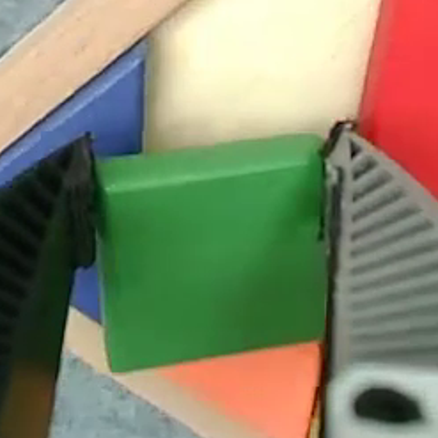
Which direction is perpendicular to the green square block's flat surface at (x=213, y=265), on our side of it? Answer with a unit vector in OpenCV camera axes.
x=0.20, y=0.63, z=-0.75
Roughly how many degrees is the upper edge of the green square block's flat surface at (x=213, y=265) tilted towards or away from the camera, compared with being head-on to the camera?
43° towards
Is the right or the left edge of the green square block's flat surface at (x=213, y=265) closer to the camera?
left
